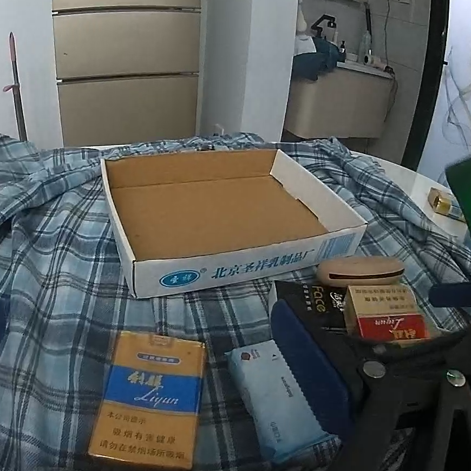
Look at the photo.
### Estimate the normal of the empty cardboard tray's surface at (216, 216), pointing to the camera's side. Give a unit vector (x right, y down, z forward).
x=0.19, y=-0.78, z=-0.59

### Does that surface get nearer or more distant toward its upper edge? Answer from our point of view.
more distant

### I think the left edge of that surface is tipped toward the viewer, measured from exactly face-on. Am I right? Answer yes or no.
yes

